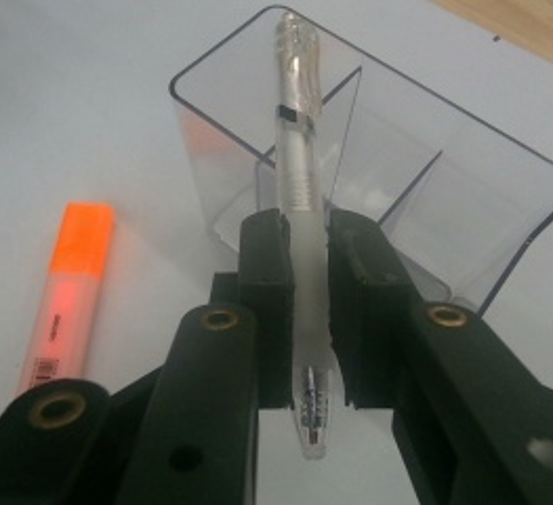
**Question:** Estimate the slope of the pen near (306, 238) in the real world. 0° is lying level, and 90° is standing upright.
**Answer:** 0 deg

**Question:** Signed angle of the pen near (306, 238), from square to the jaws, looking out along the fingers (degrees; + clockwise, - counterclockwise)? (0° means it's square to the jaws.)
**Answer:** -2

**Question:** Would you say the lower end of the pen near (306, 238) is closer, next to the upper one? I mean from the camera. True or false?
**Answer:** True

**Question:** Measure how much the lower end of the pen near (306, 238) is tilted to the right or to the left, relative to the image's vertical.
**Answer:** To the right by 3 deg

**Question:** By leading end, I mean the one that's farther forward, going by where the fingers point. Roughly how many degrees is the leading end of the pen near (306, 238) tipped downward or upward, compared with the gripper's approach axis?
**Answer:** Upward by 47 deg

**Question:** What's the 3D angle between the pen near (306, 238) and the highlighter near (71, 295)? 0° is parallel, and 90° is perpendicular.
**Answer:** 3 deg

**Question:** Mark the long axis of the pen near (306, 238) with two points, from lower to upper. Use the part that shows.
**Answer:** (319, 457) and (293, 15)

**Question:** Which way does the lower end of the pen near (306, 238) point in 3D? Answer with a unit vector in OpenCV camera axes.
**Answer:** x=0.02, y=0.91, z=-0.42

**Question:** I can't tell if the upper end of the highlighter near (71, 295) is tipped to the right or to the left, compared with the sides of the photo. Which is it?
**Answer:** To the right

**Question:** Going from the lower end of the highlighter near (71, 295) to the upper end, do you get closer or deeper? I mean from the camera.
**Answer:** Deeper

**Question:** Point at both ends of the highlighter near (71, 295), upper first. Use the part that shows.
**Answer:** (91, 201) and (51, 395)

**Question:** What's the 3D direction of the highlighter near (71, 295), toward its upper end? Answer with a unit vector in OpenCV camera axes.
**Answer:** x=0.02, y=-0.91, z=0.40

